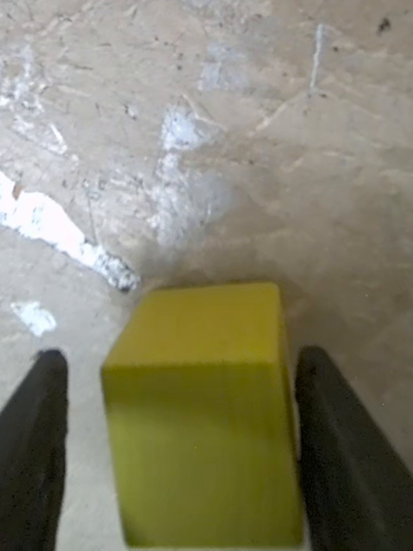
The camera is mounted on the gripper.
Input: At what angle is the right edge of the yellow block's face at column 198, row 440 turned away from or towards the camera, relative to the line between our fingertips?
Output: 7 degrees towards the camera
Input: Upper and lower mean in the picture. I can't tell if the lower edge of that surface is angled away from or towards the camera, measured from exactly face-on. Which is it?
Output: away from the camera
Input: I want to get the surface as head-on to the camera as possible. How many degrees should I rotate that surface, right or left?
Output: turn it 5 degrees right
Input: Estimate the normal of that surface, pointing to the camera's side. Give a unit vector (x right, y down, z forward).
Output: (-0.06, 0.24, -0.97)
